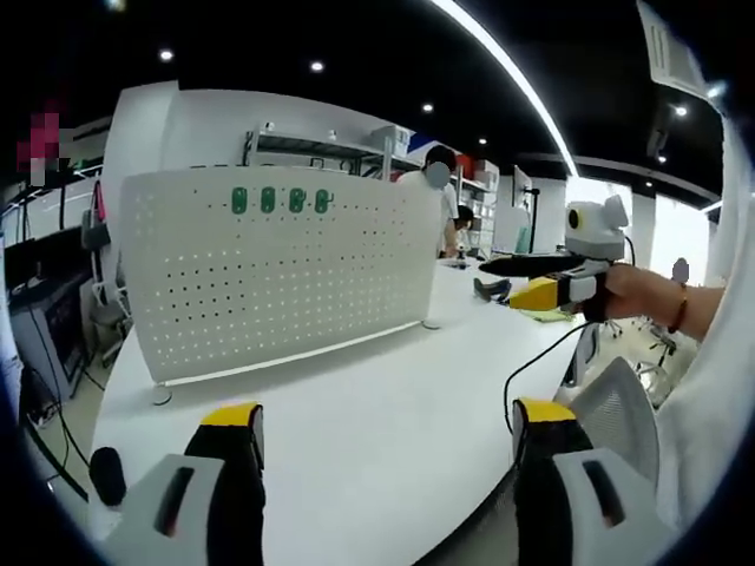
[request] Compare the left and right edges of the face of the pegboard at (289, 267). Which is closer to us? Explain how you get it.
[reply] Normal (right, down, forward): [0.61, 0.25, -0.75]
Result: left
